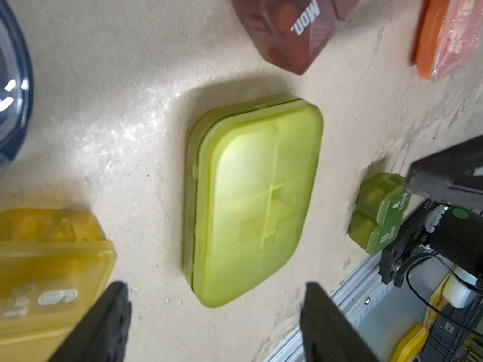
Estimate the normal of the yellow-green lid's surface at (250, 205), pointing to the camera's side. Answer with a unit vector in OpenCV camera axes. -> [0.59, 0.48, -0.64]
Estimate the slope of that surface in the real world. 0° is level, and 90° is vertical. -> 2°.
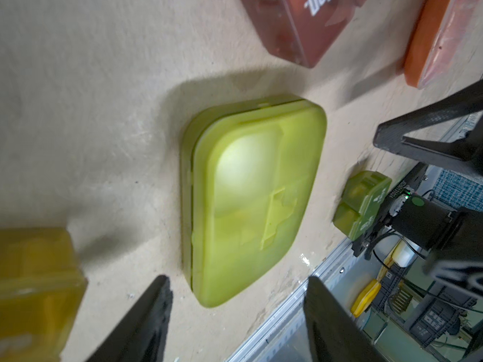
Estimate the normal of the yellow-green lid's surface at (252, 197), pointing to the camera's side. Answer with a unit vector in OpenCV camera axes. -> [0.61, 0.51, -0.61]
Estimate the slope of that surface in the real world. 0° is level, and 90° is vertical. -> 1°.
